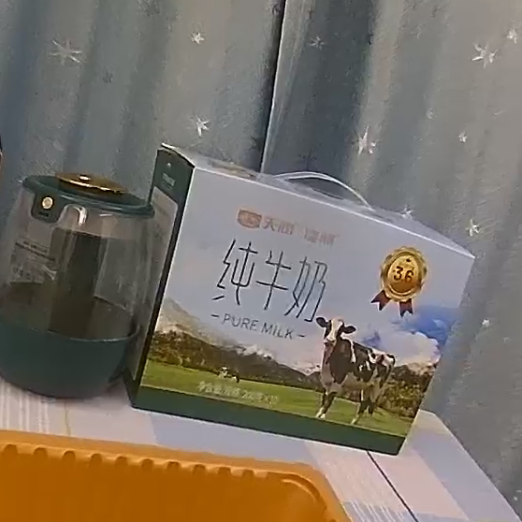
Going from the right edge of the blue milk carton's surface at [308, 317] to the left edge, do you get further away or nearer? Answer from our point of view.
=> nearer
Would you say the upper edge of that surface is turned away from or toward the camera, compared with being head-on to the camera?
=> toward the camera
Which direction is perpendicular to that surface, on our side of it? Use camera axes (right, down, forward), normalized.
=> (0.32, 0.25, -0.91)
